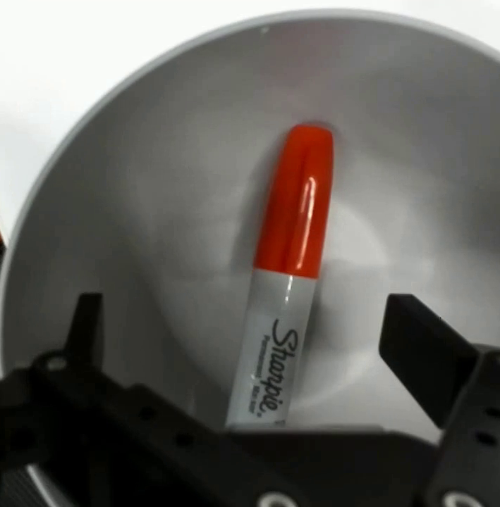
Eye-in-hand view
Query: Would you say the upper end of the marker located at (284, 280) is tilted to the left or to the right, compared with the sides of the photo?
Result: right
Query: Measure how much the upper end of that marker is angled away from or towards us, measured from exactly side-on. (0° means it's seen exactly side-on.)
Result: towards by 4 degrees
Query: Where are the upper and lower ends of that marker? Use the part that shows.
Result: (314, 125) and (253, 434)
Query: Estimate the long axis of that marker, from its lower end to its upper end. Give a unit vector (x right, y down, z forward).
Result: (0.18, -0.98, -0.02)
